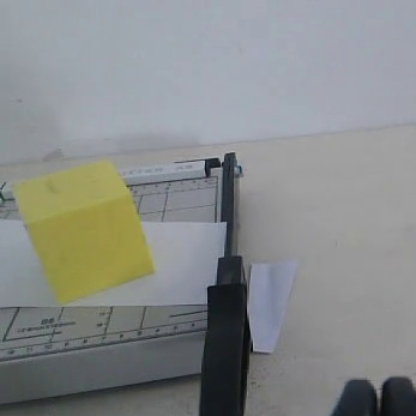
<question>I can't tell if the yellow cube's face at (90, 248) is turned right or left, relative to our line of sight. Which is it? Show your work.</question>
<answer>Normal (right, down, forward): [0.34, 0.41, -0.85]
Result: Right</answer>
